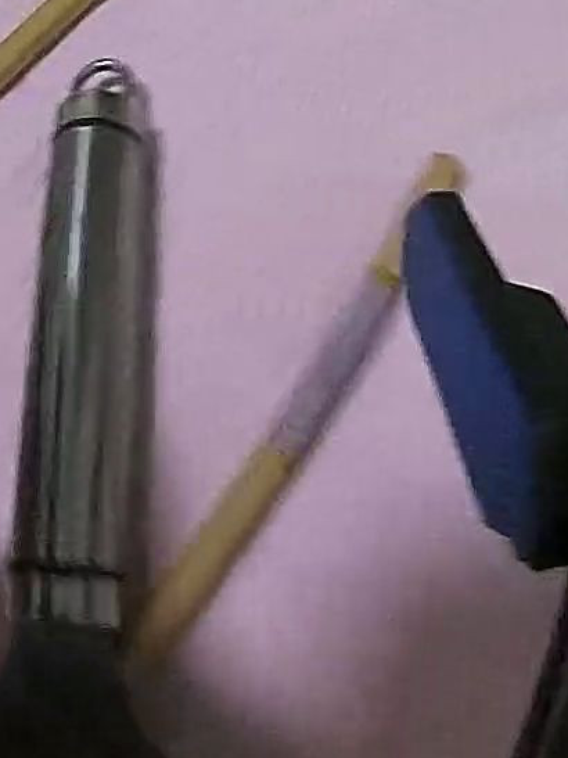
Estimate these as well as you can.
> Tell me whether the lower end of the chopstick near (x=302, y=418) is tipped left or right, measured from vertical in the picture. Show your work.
Ends: lower (x=134, y=665); upper (x=448, y=153)
Result: left
